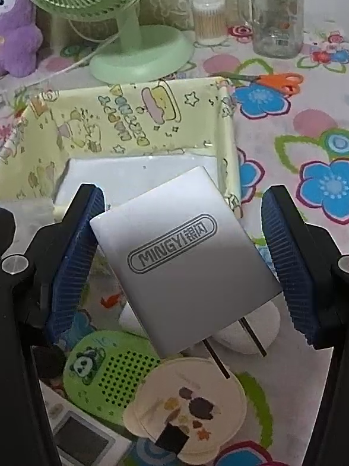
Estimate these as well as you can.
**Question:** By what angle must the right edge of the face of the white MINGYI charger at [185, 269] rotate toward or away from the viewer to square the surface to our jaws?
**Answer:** turn it away from the viewer by 1 degree

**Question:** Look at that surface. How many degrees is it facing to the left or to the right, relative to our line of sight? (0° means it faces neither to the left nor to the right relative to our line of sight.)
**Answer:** 0 degrees

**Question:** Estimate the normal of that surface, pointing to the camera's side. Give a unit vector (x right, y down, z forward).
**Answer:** (-0.03, -0.20, -0.98)

